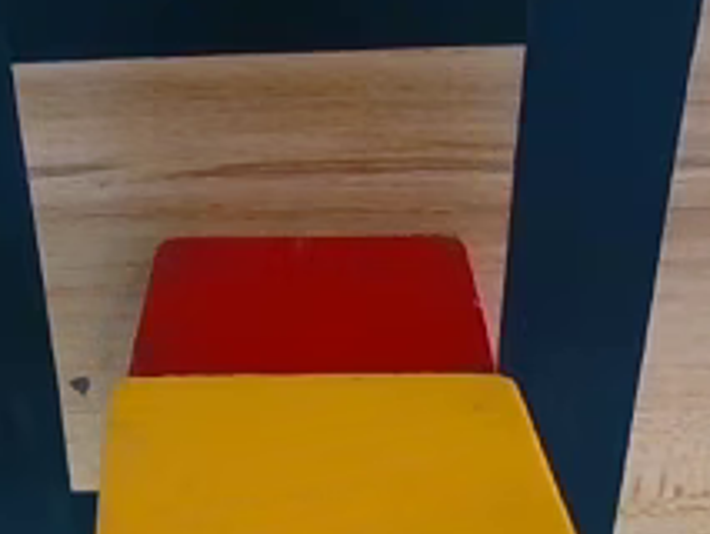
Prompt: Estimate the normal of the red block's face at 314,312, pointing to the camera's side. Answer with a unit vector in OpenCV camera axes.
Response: x=0.02, y=-0.92, z=-0.38

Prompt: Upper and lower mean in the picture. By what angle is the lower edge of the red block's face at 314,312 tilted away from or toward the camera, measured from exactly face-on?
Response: 66 deg toward the camera

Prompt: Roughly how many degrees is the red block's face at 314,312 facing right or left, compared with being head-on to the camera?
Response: 0 deg

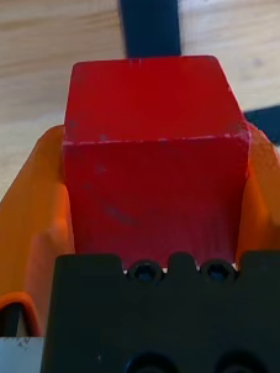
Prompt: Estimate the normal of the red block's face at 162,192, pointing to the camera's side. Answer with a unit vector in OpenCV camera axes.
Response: x=0.05, y=0.60, z=-0.80

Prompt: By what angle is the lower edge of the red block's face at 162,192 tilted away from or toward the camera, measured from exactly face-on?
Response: 37 deg away from the camera

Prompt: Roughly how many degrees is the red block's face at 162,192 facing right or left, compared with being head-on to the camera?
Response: 6 deg right

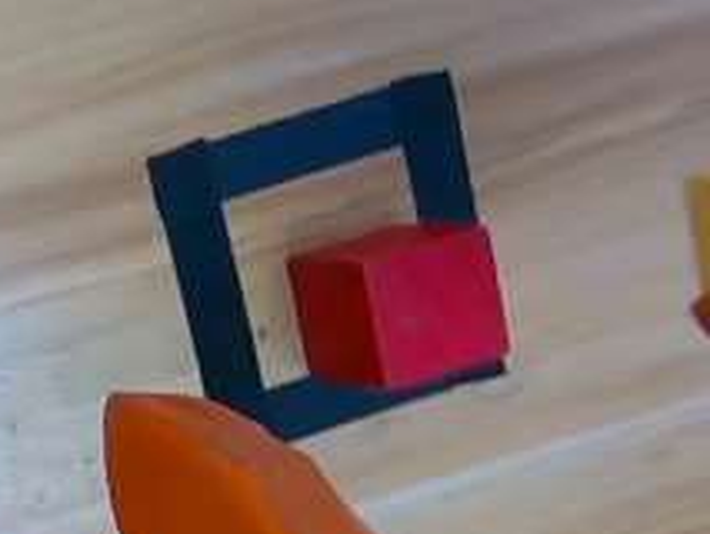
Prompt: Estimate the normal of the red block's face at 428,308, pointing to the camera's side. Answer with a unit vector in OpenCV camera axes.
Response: x=0.54, y=0.05, z=-0.84

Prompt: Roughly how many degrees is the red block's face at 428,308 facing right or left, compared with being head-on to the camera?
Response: 35 deg right

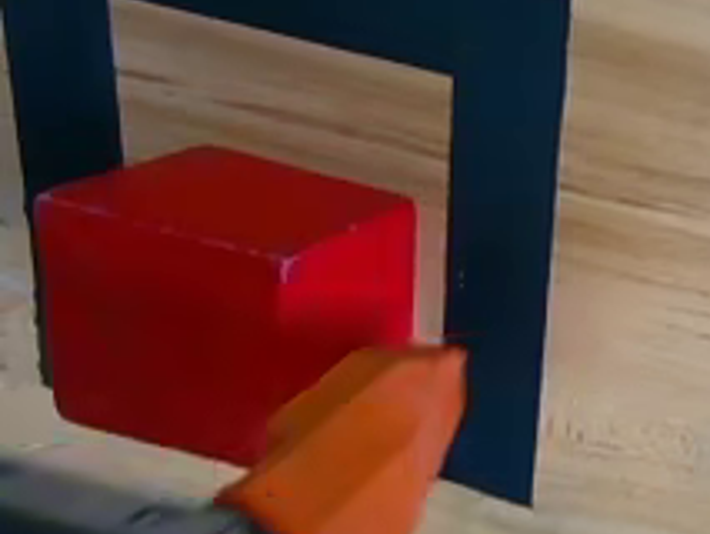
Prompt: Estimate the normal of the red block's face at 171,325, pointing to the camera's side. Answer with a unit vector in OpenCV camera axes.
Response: x=-0.52, y=0.31, z=-0.80

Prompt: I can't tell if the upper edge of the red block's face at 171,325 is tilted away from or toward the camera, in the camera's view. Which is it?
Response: toward the camera

